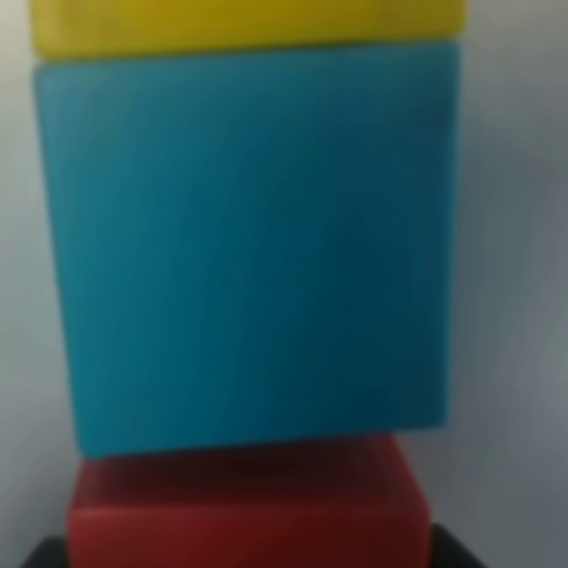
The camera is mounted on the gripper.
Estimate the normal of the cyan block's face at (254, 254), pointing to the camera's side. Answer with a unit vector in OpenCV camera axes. [0.18, 0.17, -0.97]
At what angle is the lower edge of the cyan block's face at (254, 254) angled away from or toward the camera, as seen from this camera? Away by 8 degrees
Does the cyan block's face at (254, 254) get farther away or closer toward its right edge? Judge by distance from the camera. Farther away
